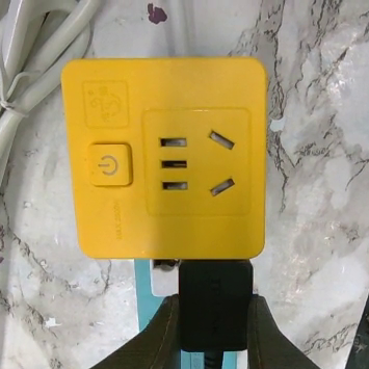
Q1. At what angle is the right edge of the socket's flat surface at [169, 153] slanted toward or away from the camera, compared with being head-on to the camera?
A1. 7 degrees toward the camera

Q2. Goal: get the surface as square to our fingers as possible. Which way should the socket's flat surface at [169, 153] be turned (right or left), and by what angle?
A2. Turn it 3 degrees left

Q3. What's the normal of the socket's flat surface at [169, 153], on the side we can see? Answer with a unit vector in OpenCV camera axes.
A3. [-0.08, 0.11, -0.99]

